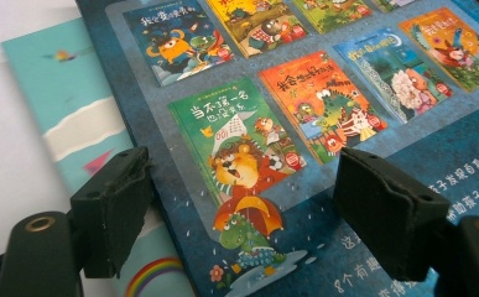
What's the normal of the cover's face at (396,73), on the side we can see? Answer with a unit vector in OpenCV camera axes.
x=0.16, y=-0.39, z=-0.90
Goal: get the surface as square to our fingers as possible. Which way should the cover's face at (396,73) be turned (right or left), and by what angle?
Turn it left by 7°
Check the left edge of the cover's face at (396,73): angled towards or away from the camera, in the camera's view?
Towards the camera
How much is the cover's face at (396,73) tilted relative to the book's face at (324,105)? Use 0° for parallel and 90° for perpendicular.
2°
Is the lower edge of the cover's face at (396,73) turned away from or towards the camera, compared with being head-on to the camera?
Towards the camera
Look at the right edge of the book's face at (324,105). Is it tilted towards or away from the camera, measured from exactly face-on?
Away from the camera
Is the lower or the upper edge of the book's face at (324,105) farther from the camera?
The upper edge
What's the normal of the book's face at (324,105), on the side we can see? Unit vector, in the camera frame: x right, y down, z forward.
x=0.18, y=-0.43, z=-0.89
